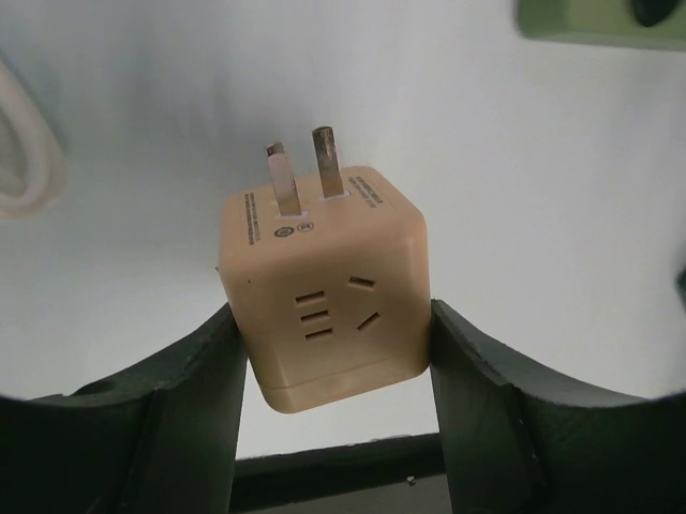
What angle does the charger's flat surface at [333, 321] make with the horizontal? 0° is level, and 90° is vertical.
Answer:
10°.
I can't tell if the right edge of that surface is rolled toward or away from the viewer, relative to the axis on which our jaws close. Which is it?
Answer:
Away from the viewer.
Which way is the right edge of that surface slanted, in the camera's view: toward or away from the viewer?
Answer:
Away from the viewer.
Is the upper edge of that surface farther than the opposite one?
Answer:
Nope.
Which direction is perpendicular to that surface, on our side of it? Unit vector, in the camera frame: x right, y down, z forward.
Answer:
[0.19, 0.46, -0.87]
